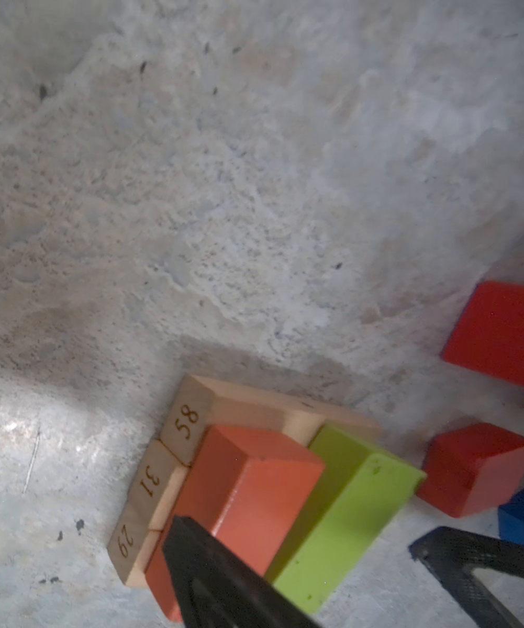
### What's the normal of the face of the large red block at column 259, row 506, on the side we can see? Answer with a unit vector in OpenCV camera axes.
[0.68, 0.31, -0.66]

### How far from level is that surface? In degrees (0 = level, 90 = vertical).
1 degree.

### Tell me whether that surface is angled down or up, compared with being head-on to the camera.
Down.

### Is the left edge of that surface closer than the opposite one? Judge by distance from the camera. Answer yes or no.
Yes.

